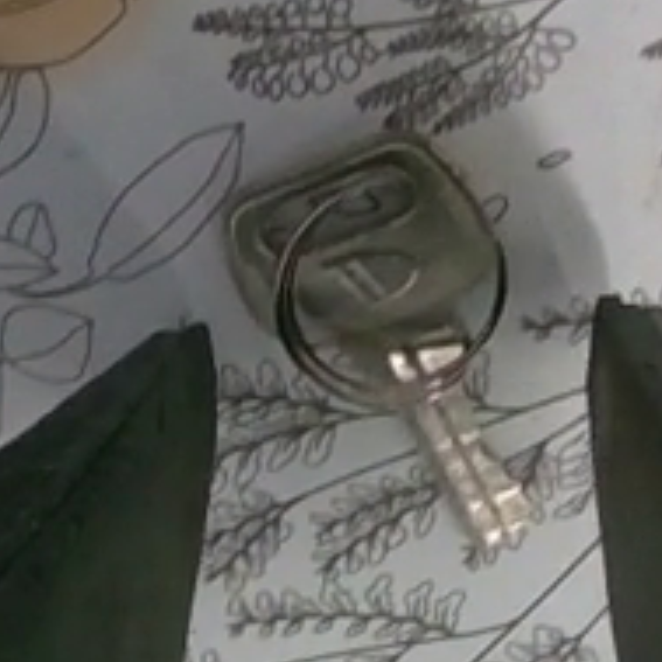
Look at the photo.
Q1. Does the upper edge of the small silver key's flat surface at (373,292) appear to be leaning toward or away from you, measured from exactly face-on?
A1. Toward me.

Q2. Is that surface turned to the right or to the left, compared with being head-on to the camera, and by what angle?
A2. To the right by 10°.

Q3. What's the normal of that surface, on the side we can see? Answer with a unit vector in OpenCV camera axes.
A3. x=0.12, y=0.53, z=-0.84

